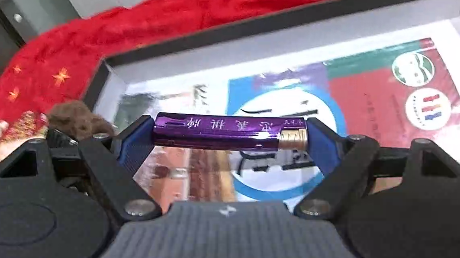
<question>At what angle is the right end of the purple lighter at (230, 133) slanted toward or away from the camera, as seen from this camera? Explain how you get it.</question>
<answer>Ends: right (307, 134); left (153, 128)
Axis, left to right (right, down, forward): (1.00, 0.04, -0.02)
Result: 1 deg toward the camera</answer>
